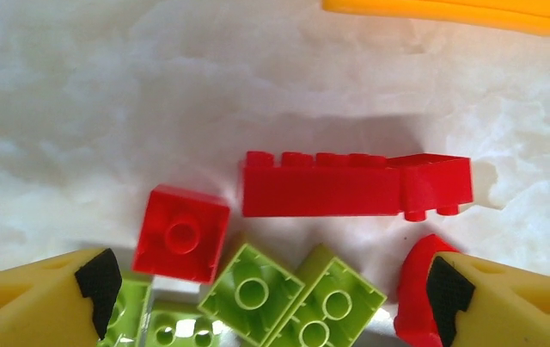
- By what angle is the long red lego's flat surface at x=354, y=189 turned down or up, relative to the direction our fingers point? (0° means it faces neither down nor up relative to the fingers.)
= up by 26°
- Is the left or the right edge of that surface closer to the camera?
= left
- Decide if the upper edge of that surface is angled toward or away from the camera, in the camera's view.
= toward
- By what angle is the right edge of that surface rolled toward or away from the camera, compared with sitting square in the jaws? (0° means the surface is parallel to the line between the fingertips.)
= away by 10°
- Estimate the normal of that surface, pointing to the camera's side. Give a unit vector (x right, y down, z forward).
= (0.19, 0.10, -0.98)
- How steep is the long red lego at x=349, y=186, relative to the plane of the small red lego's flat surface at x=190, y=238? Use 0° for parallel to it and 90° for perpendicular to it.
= 4°
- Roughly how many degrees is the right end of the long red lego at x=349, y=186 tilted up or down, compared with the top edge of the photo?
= up by 1°
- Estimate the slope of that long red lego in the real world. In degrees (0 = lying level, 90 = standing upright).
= 1°
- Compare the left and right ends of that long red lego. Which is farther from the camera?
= right
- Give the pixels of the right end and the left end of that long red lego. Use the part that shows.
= x=471, y=185 and x=242, y=188
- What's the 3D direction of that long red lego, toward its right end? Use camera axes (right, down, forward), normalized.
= (0.98, 0.00, 0.19)
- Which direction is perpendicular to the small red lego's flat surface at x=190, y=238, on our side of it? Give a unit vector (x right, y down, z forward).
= (0.13, 0.09, -0.99)
